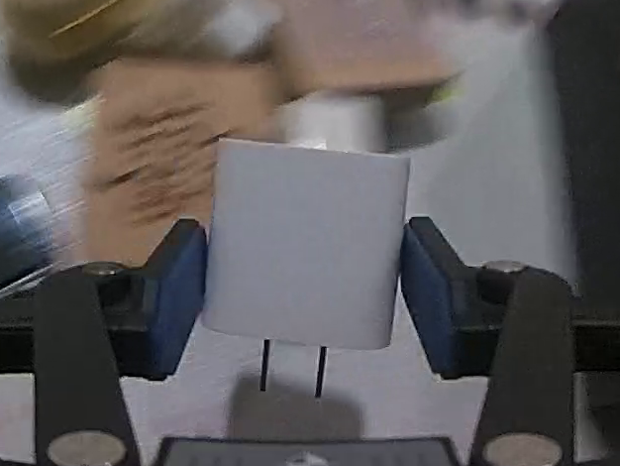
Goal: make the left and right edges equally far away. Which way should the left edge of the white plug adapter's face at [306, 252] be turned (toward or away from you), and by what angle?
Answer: turn it toward me by 3 deg
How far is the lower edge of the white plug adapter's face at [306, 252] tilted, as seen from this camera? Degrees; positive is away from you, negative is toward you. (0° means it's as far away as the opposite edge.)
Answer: 4
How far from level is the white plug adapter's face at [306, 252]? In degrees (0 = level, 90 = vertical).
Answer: 25 deg
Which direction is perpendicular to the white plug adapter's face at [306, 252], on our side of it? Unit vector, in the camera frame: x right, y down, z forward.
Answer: [-0.05, 0.04, -1.00]
